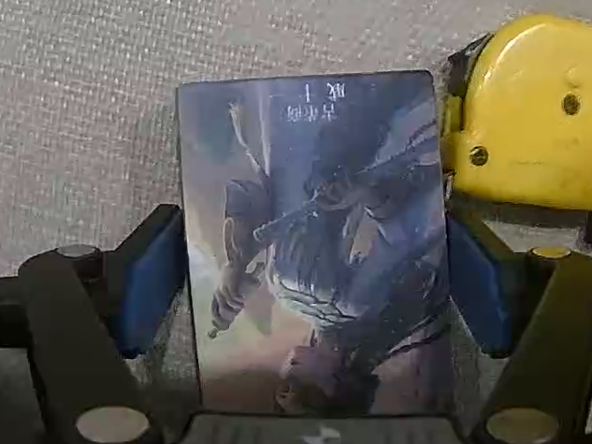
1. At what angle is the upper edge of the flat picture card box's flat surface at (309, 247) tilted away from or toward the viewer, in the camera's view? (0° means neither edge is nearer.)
Toward by 6°
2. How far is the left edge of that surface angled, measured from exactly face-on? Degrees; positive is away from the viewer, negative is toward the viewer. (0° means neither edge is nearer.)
-6
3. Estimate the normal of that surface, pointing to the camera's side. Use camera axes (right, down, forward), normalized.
[0.08, 0.06, -0.99]
